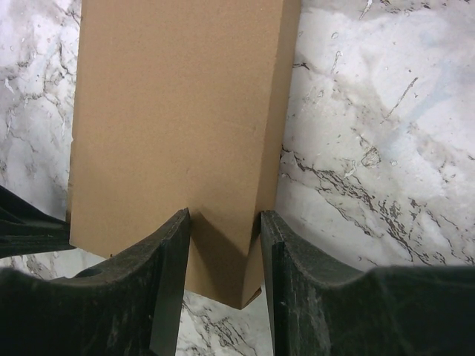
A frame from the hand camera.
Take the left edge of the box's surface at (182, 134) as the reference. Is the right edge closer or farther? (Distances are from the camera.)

closer

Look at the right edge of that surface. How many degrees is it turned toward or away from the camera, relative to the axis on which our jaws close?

25° toward

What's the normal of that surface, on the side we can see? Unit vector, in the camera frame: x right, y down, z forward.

[-0.42, 0.03, -0.91]

